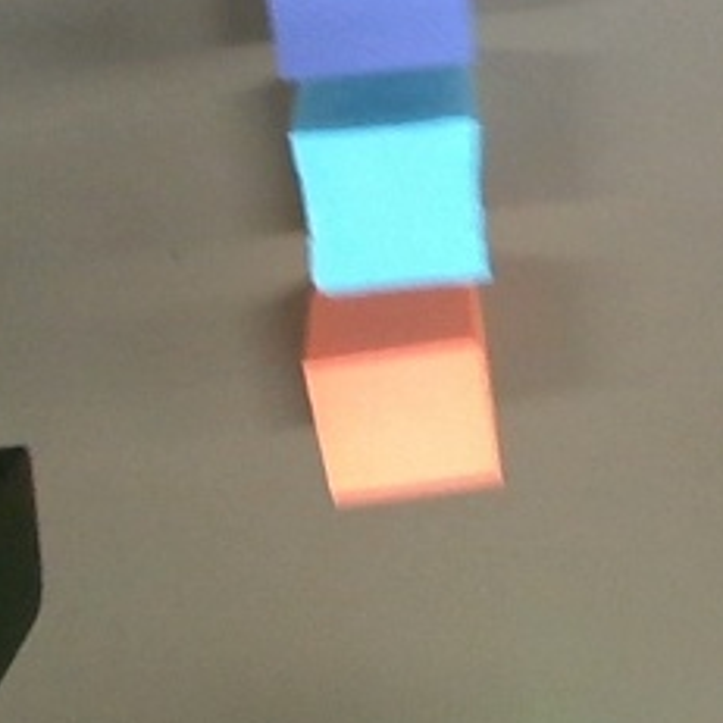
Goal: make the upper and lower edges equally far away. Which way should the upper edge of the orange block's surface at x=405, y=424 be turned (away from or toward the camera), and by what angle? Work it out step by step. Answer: Normal (right, down, forward): [-0.01, 0.58, -0.81]
Result: turn it away from the camera by 38°
